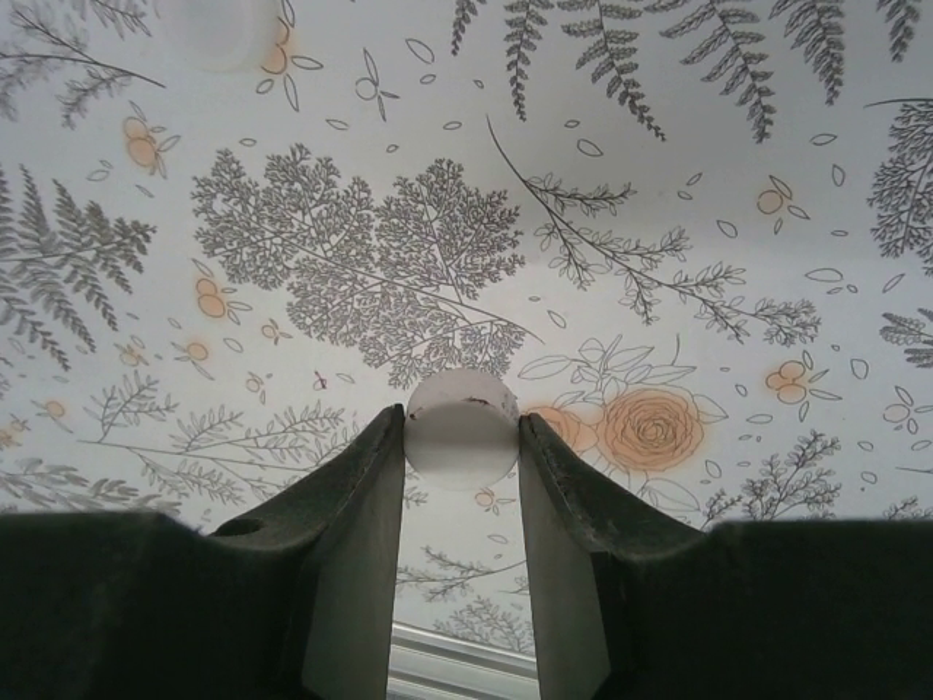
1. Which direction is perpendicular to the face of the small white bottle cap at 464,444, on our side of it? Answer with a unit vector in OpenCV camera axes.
[0.00, 0.44, -0.90]
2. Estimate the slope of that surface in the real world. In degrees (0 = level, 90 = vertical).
9 degrees
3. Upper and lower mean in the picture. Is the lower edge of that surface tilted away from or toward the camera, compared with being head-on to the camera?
away from the camera
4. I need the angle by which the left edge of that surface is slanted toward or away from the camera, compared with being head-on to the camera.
0 degrees
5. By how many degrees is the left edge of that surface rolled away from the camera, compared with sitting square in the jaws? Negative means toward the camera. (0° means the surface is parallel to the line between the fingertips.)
0
